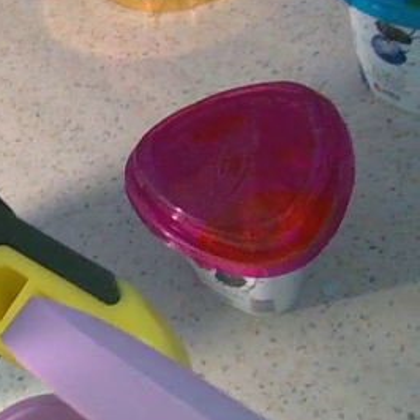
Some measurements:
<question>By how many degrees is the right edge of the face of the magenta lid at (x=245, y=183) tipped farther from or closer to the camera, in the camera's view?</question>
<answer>2° closer to the camera</answer>
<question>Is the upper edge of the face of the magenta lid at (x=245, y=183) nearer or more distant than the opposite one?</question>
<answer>more distant</answer>
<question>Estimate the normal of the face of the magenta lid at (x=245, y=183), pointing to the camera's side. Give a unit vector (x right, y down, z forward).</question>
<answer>(-0.08, -0.39, -0.92)</answer>
